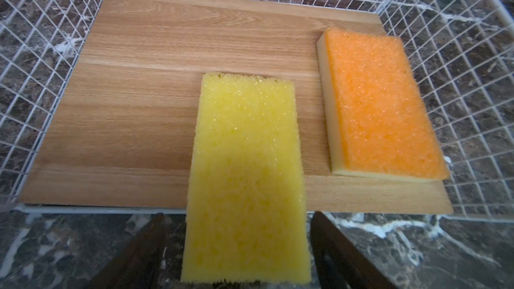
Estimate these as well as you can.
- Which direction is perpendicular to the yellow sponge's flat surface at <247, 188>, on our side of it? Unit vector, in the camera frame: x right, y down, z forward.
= x=0.21, y=-0.24, z=-0.95
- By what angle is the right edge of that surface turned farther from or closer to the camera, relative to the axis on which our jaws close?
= 6° farther.
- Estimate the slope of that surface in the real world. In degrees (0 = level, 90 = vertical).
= 2°.
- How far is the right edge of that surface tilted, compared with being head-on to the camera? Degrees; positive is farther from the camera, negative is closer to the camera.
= 10
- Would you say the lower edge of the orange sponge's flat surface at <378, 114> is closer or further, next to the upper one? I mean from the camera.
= Closer.
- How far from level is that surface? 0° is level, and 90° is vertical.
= 1°.
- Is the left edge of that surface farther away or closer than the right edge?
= Closer.
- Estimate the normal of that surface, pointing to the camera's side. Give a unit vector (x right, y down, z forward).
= x=0.18, y=-0.26, z=-0.95
